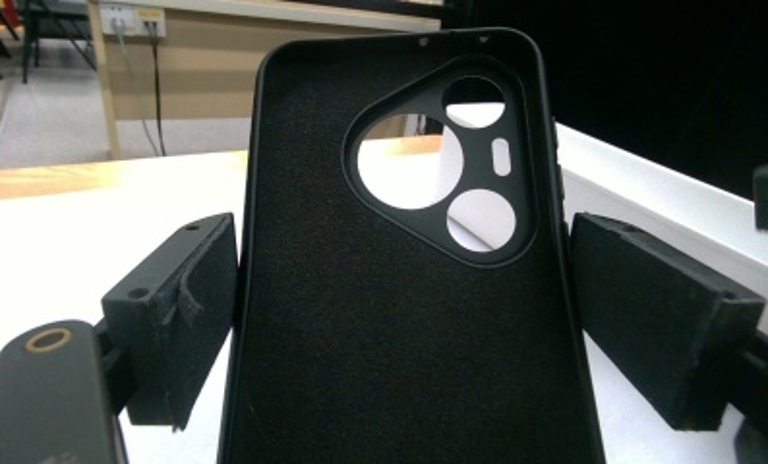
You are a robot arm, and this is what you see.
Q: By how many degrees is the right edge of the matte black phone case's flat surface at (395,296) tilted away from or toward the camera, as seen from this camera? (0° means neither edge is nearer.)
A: Away by 1°.
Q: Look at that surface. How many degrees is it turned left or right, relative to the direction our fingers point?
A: Left by 5°.
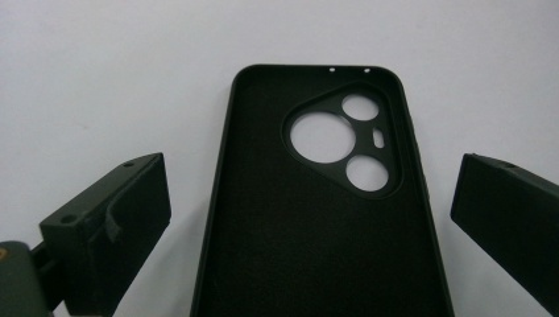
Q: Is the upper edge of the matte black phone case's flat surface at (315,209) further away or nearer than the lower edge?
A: Further away.
